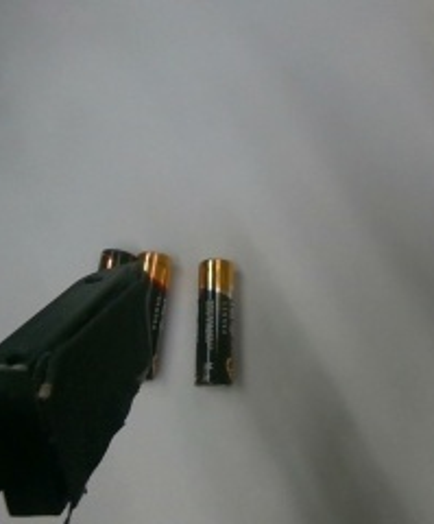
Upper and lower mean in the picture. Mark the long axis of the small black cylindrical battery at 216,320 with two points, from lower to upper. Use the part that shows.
214,385 and 217,258
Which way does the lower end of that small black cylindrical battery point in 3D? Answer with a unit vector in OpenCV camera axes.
(-0.03, 0.96, -0.29)
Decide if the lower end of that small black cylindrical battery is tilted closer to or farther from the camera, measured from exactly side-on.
Closer to the camera.
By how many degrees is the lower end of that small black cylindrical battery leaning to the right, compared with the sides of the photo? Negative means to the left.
-2
